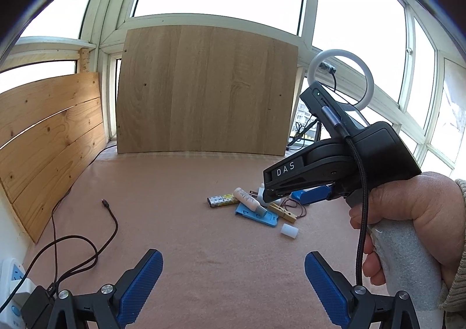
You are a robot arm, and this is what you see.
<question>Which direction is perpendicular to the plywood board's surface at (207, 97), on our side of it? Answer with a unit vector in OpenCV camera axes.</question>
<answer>(0.23, 0.28, -0.93)</answer>
